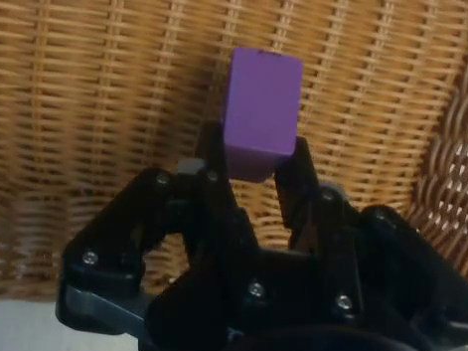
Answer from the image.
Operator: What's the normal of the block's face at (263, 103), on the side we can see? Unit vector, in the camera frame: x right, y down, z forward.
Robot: [0.13, -0.38, -0.92]
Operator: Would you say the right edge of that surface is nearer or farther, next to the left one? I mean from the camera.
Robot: farther
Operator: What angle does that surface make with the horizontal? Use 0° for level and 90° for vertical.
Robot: 51 deg
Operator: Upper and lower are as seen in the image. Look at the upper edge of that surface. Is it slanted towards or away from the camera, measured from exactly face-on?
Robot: away from the camera
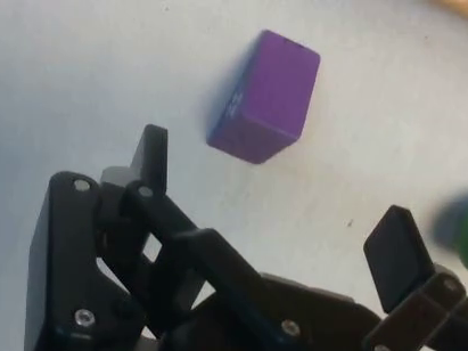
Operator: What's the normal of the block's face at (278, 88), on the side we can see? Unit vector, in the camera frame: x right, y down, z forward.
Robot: [0.31, -0.38, -0.87]
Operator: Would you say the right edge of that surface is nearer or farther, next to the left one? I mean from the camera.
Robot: farther
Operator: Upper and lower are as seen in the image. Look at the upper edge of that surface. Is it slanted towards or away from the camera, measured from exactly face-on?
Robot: away from the camera
